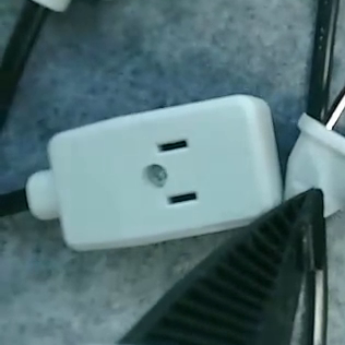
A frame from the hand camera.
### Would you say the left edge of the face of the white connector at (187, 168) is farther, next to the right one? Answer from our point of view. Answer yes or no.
yes

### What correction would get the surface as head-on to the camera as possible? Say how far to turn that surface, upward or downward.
turn it upward by 11°

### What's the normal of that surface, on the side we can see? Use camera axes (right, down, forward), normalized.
(-0.29, 0.19, -0.94)

